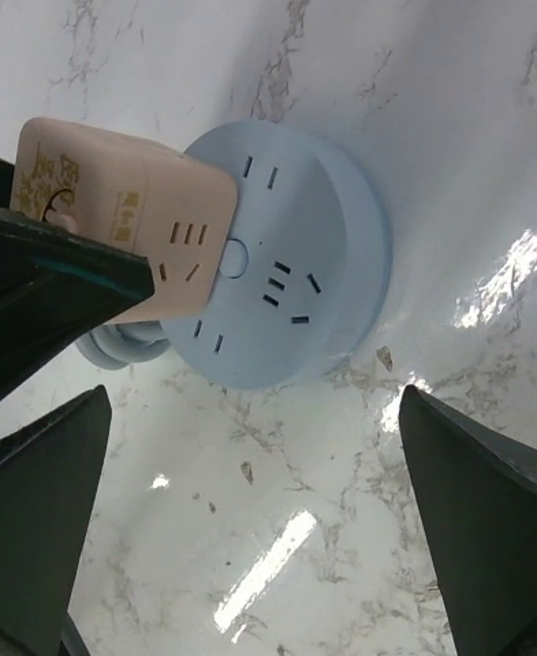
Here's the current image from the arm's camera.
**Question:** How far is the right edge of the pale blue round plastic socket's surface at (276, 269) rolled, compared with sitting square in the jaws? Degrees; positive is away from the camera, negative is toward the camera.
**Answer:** -39

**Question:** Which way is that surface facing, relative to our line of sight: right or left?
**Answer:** Left

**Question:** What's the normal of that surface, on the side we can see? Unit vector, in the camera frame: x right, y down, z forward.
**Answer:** (-0.61, 0.07, -0.79)

